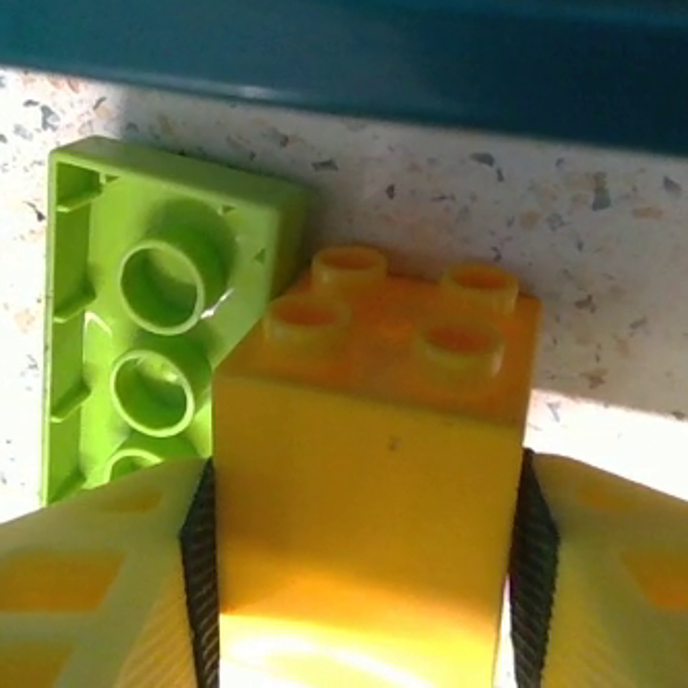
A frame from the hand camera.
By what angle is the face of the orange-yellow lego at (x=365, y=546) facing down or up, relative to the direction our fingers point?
8° up

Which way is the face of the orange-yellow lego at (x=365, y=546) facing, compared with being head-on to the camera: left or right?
left

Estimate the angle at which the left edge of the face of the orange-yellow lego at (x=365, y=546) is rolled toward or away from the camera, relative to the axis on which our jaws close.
13° away from the camera

